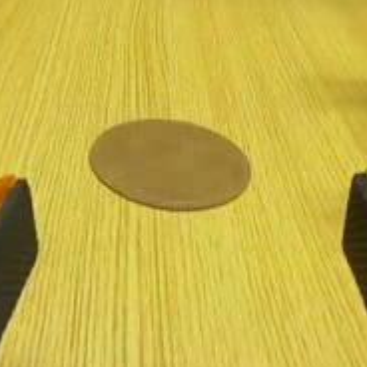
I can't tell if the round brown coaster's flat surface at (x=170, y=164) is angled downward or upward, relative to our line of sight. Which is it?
up
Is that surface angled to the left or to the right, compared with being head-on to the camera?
right
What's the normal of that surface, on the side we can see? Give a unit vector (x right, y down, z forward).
[0.17, -0.75, -0.64]
